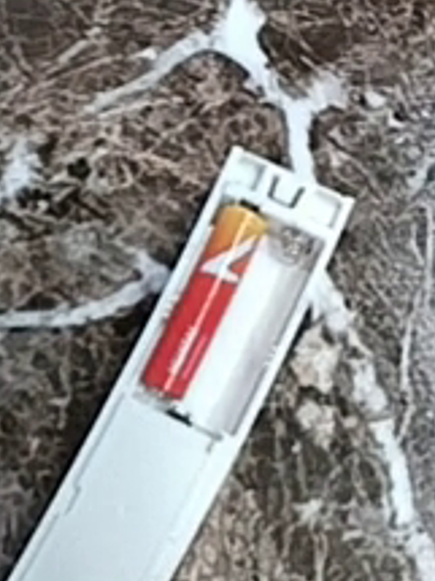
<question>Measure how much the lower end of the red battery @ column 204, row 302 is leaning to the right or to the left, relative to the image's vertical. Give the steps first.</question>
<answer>Ends: lower column 159, row 395; upper column 247, row 208
Result: 25 deg left.</answer>
